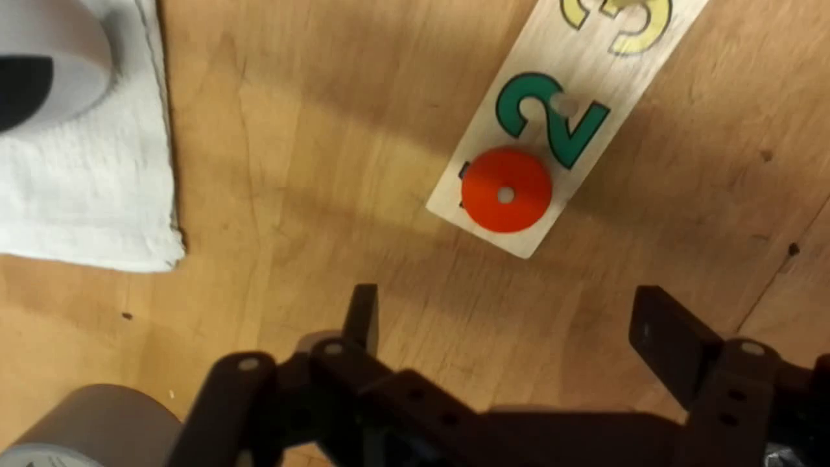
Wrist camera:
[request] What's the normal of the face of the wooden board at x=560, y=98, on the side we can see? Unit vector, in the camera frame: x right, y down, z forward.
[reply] [-0.13, 0.36, -0.92]
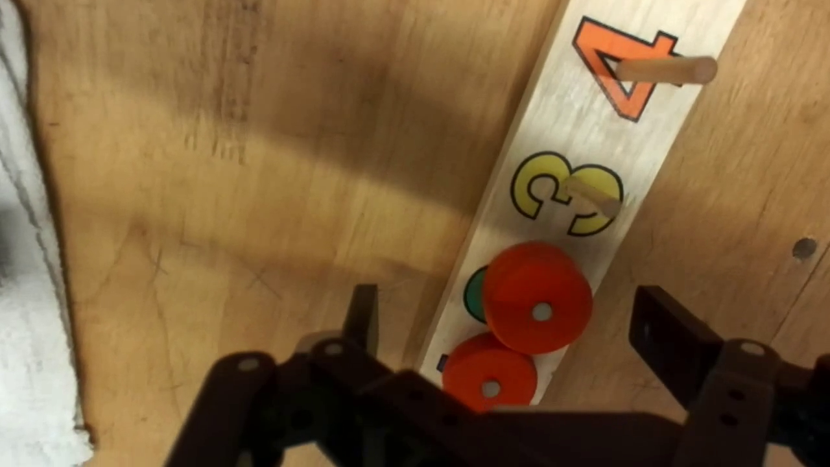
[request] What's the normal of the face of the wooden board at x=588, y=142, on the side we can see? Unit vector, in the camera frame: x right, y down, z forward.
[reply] [0.02, 0.33, -0.95]
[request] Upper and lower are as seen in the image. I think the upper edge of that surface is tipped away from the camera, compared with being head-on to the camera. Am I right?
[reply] no
